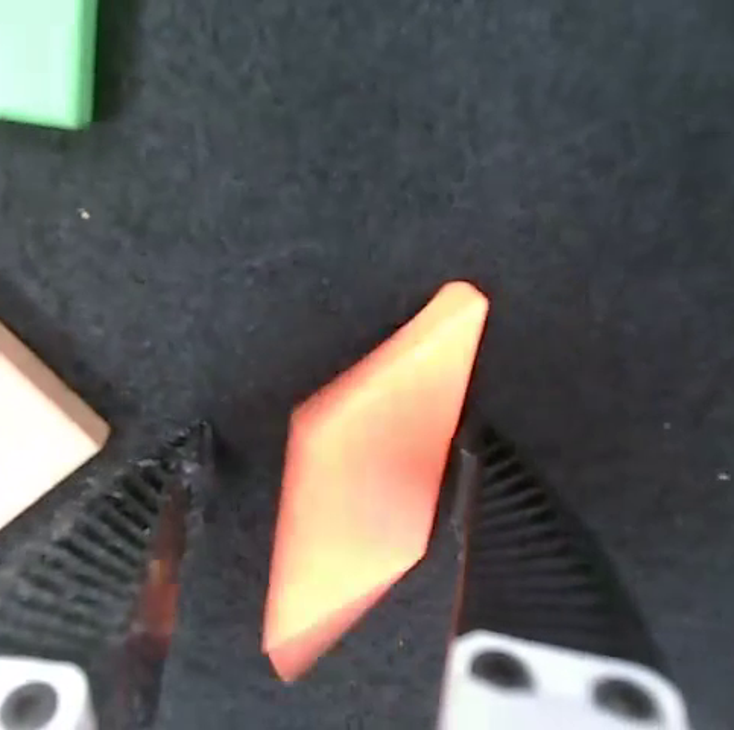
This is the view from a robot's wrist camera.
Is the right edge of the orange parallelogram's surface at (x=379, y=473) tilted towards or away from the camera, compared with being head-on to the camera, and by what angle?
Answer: 18° away
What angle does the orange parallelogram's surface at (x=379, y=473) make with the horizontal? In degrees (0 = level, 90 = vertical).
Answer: 8°
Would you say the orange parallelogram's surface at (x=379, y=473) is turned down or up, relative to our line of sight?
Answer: Down
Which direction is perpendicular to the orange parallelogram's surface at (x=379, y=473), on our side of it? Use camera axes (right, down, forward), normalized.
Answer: [0.26, 0.36, -0.90]
